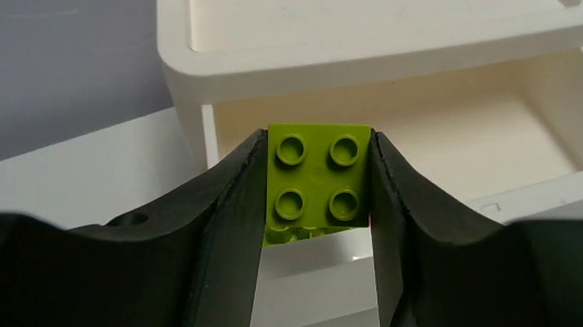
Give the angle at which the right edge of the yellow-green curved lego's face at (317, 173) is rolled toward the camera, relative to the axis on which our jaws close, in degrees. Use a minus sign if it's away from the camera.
-2
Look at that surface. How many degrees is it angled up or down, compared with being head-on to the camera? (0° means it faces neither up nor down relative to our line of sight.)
Down by 4°.
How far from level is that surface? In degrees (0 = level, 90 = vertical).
33°.
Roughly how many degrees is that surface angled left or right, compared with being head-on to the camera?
Left by 1°.
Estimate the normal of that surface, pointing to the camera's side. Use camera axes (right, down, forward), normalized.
[-0.08, 0.04, -1.00]
